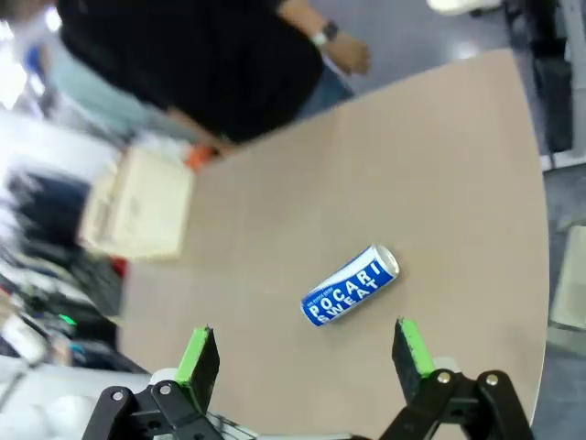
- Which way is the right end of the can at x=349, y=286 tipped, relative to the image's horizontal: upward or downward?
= up
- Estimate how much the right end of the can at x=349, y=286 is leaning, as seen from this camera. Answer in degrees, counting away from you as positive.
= -25
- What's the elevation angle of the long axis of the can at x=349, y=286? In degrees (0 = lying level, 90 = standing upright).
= 1 degree
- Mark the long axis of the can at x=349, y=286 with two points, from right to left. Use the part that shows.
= x=392, y=255 and x=306, y=315
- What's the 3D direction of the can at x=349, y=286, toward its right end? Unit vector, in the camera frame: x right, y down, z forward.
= [0.68, -0.60, -0.42]
